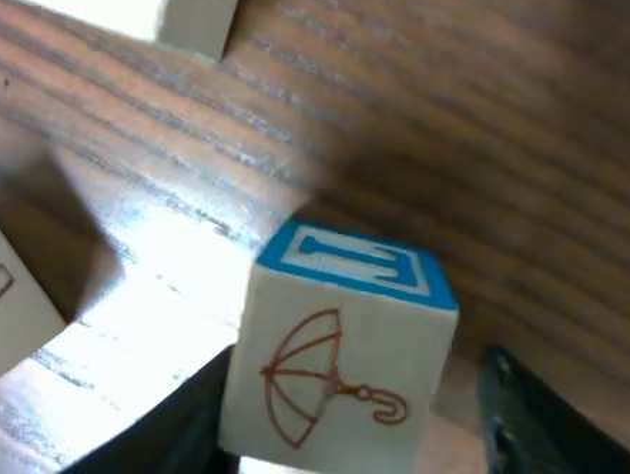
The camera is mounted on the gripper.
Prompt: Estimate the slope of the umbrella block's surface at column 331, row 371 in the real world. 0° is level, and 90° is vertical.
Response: 6°

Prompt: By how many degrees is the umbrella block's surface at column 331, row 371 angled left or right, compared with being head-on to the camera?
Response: 4° left

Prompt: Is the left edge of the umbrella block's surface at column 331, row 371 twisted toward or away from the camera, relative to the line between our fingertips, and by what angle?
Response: 1° away

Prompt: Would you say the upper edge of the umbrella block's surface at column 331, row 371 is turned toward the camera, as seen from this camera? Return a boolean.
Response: true

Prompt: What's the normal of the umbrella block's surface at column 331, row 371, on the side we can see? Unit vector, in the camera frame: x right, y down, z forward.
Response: [-0.11, 0.15, -0.98]

